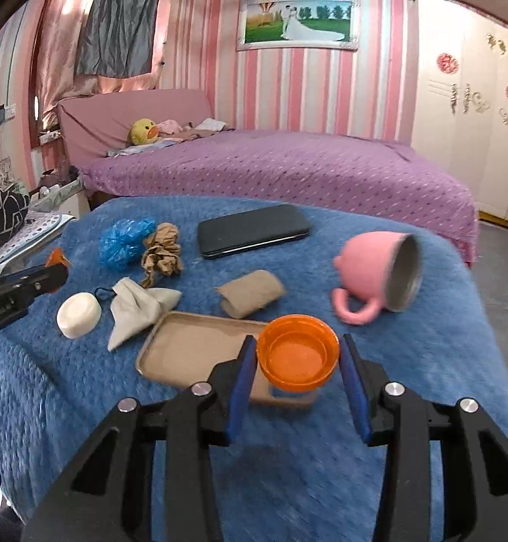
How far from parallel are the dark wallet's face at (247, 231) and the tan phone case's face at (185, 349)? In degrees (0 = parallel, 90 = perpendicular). 10°
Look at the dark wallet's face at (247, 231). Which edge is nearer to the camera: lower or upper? the lower edge
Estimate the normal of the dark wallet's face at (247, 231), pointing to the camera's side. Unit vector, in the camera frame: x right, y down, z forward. (-0.07, -0.70, -0.71)
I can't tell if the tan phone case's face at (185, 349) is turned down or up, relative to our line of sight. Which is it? up
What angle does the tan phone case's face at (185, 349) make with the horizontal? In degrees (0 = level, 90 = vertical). 2°
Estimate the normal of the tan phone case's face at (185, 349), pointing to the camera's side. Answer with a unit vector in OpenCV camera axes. (-0.03, -0.81, -0.59)
